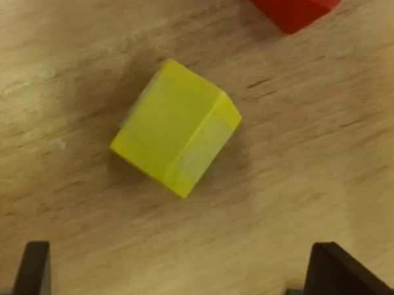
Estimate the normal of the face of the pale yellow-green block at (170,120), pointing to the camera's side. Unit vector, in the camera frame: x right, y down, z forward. [-0.08, -0.12, -0.99]
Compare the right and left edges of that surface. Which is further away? left
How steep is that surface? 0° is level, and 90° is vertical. 31 deg
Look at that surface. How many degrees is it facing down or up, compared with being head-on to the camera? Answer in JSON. {"direction": "up", "degrees": 10}
